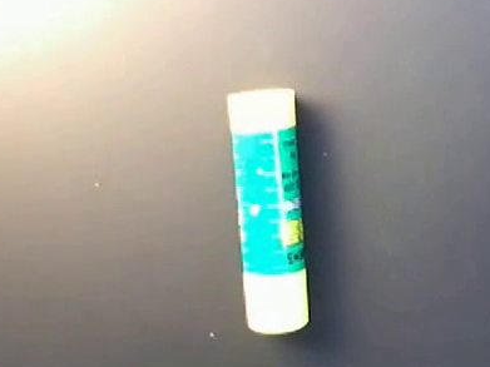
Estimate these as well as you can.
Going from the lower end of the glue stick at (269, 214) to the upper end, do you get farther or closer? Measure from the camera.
closer
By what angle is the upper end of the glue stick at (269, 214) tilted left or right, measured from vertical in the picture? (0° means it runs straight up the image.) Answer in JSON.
{"direction": "left", "degrees": 4}
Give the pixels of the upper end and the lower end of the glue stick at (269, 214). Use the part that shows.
(260, 89) and (278, 333)
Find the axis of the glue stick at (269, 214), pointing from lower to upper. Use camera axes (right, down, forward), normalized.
x=-0.08, y=-0.98, z=-0.16
